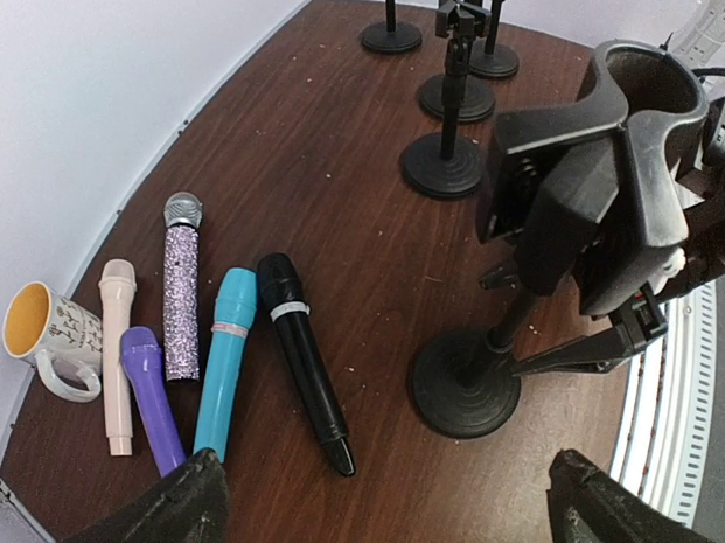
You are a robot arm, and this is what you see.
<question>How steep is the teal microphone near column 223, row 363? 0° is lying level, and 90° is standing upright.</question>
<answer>5 deg</answer>
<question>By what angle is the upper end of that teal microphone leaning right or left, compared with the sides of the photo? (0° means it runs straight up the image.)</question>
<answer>right by 10 deg</answer>
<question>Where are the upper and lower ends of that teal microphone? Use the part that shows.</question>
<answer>column 243, row 269 and column 209, row 459</answer>
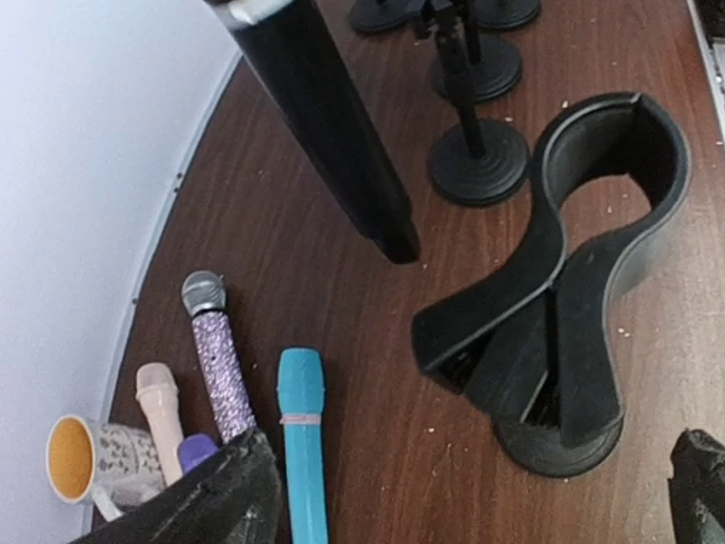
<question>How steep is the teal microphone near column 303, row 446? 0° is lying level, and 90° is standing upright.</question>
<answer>5 deg</answer>
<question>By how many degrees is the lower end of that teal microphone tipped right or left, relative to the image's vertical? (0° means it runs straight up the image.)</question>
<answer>right by 4 deg</answer>
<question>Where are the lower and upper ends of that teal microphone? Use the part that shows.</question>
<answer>column 311, row 543 and column 299, row 348</answer>
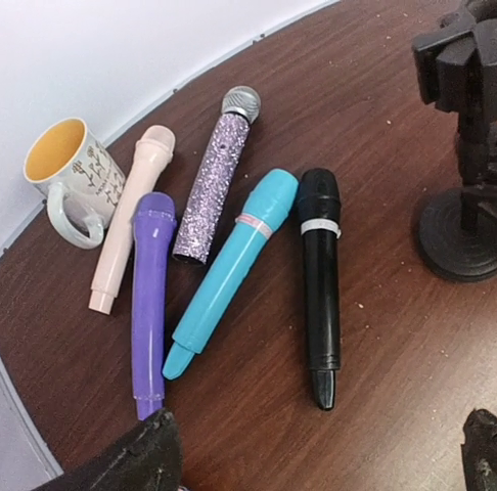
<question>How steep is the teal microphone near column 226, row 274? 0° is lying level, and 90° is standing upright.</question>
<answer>4 deg</answer>
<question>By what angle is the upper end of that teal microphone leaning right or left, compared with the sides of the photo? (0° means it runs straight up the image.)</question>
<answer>right by 30 deg</answer>
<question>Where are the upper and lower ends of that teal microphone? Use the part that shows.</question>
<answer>column 289, row 173 and column 168, row 379</answer>
